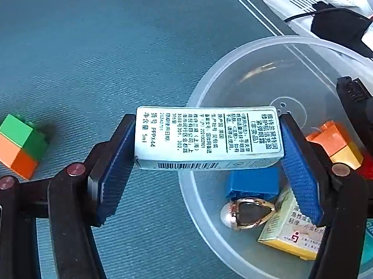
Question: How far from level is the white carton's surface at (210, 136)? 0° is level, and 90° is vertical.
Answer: 8°

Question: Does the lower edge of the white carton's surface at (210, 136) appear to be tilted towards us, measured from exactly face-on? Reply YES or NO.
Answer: YES

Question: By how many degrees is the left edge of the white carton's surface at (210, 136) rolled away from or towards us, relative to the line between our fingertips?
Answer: 3° towards

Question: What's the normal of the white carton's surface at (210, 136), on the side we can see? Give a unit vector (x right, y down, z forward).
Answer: [0.00, -0.31, -0.95]

